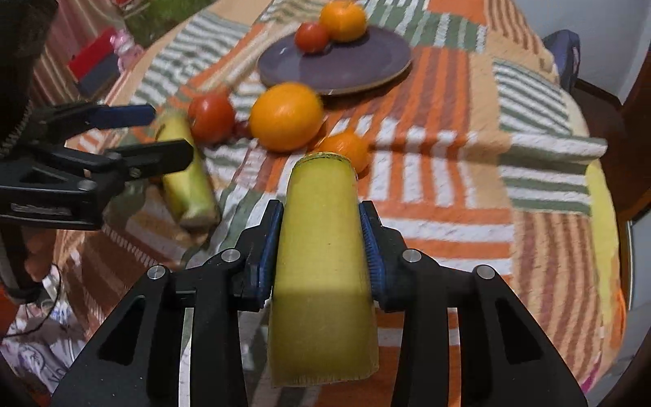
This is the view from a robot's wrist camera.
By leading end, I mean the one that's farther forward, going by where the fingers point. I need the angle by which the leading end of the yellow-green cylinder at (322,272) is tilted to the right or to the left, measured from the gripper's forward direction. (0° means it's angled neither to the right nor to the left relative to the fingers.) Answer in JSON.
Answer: {"direction": "right", "degrees": 1}
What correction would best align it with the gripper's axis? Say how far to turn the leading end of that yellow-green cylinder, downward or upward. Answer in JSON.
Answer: {"turn": "down", "degrees": 22}
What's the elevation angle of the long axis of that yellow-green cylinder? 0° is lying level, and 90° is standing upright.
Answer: 12 deg
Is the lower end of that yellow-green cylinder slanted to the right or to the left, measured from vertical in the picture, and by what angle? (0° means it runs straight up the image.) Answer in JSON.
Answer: {"direction": "none", "degrees": 0}
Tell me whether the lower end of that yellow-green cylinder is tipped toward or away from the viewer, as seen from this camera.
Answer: toward
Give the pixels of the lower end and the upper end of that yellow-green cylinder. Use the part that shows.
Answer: (321,387) and (323,153)
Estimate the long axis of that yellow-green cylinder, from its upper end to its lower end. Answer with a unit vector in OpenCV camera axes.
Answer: [0.01, 0.76, -0.65]
